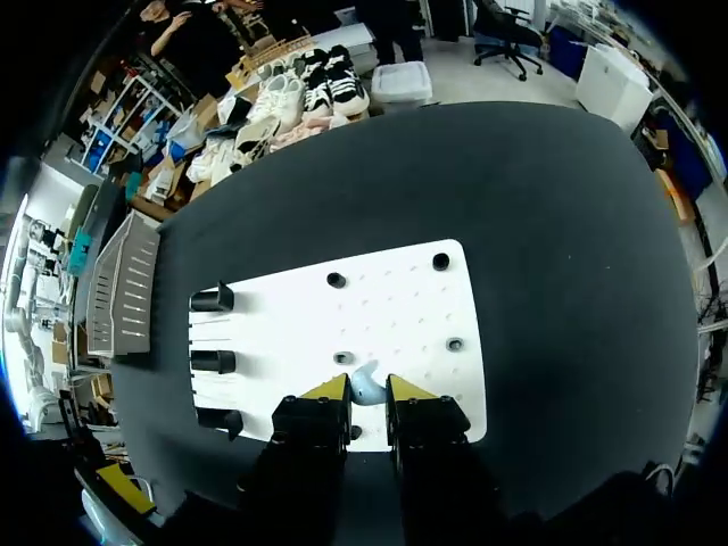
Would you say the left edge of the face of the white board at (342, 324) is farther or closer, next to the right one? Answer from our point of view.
Farther
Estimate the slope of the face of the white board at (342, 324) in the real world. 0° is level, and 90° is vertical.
1 degree
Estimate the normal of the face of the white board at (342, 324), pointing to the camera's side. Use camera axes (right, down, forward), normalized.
(-0.25, -0.26, -0.93)
